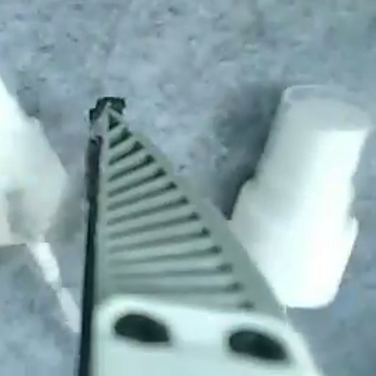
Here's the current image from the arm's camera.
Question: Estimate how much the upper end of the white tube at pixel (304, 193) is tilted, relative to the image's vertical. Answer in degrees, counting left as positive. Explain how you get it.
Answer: Ends: upper (326, 86); lower (281, 303)
Result: -12

